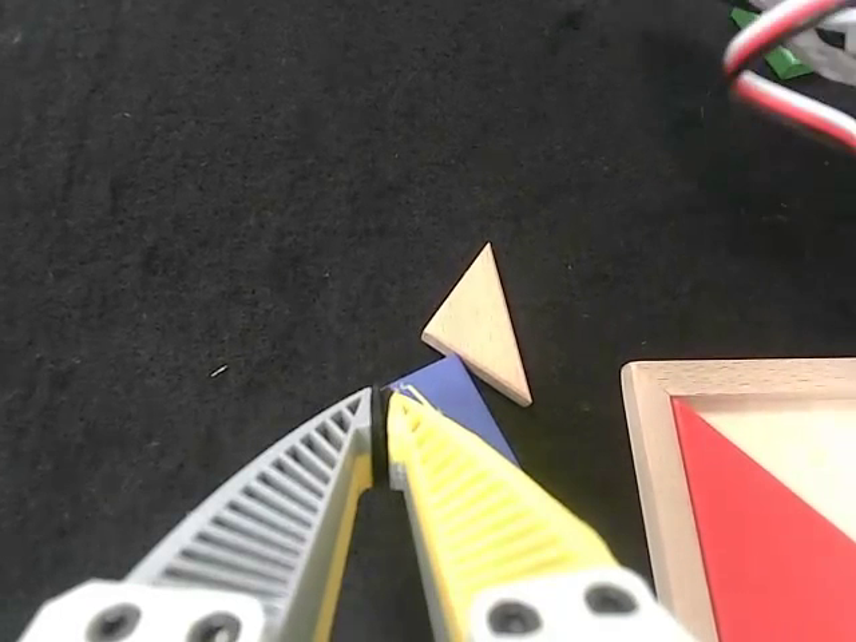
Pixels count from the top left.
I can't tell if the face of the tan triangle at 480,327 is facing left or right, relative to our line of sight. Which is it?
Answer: right
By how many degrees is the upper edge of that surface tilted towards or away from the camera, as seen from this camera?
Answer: away by 21°
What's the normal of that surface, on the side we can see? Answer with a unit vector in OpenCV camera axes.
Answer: x=0.11, y=-0.36, z=-0.93
